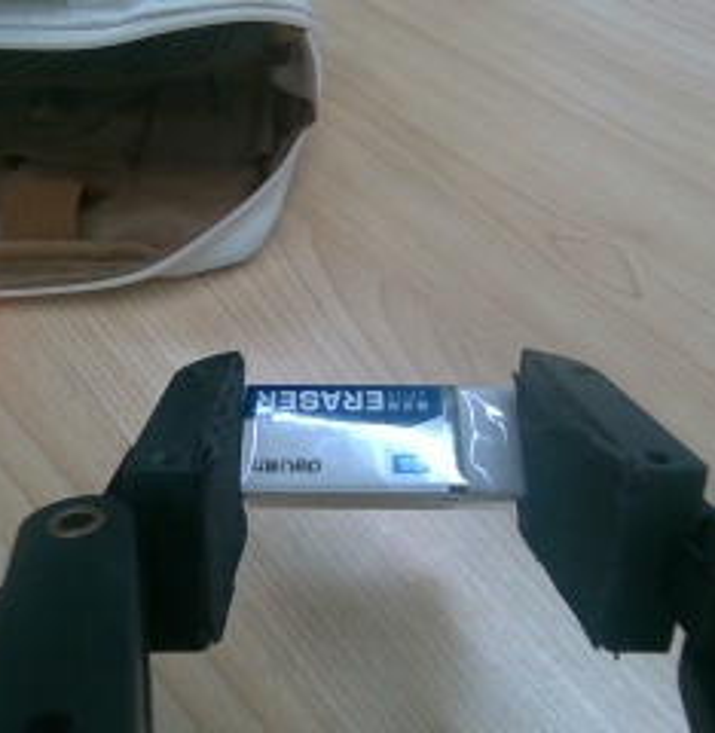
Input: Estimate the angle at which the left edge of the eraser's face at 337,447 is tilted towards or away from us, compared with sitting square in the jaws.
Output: Away by 4 degrees.
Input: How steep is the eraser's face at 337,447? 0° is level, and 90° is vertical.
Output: 7 degrees.
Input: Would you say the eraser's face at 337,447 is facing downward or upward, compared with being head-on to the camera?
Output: Up.
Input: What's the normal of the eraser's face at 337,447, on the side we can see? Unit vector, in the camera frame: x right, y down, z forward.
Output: [-0.02, -0.39, -0.92]
